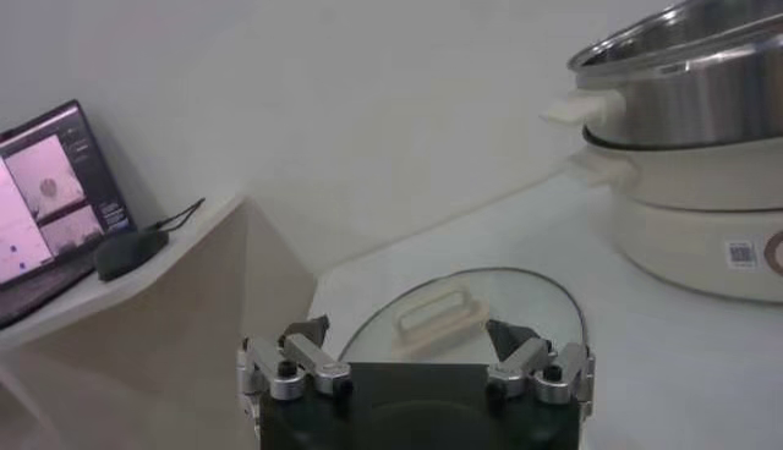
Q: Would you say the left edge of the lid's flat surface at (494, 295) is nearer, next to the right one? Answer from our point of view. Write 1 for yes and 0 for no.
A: 0
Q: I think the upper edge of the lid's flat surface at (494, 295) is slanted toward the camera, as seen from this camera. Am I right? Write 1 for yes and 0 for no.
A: 0
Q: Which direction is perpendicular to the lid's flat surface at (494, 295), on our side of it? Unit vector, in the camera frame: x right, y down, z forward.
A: x=-0.39, y=-0.86, z=-0.34
